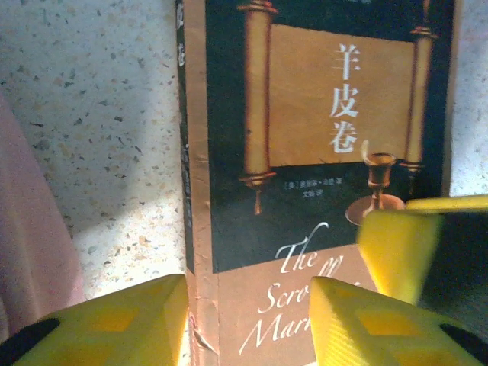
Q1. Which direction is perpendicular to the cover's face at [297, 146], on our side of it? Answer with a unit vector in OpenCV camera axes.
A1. x=0.38, y=0.18, z=-0.91

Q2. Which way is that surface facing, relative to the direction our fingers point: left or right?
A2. right

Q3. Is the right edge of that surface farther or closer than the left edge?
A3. farther

